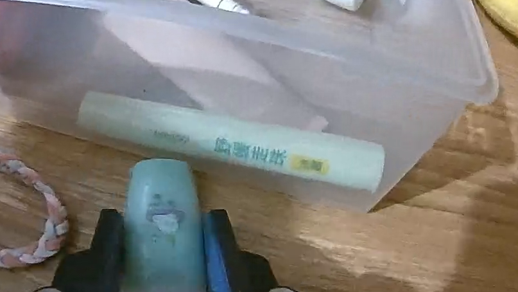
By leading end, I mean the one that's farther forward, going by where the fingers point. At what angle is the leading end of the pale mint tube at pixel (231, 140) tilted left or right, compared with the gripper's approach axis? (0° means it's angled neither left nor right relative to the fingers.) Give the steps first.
Ends: left (79, 107); right (382, 174)
Axis, right to left (right, down, forward): [-0.98, -0.21, 0.03]
Fingers: [-0.24, -0.30, 0.92]
Result: 70 deg left
